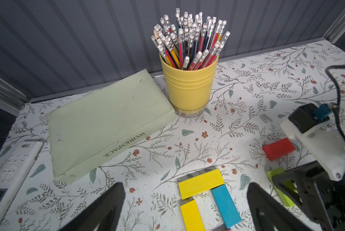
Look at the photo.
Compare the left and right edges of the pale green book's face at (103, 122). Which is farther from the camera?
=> Left
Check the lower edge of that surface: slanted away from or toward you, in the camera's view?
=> Toward
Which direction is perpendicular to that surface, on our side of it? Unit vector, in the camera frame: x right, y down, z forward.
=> [-0.09, -0.52, -0.85]
